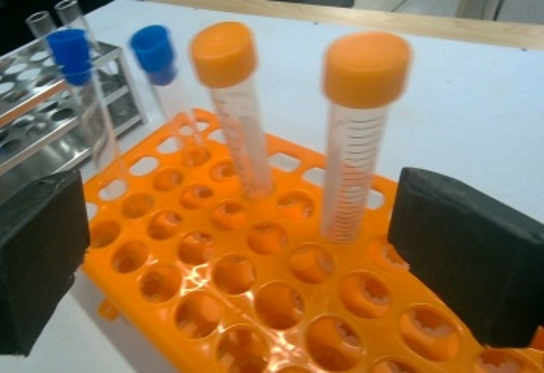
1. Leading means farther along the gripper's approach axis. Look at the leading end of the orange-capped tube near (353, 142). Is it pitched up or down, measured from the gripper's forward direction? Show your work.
Ends: lower (337, 243); upper (372, 31)
Axis, upper to lower (right, down, forward): x=0.06, y=0.62, z=0.78
Fingers: x=-0.17, y=-0.30, z=0.94
Result: Down.
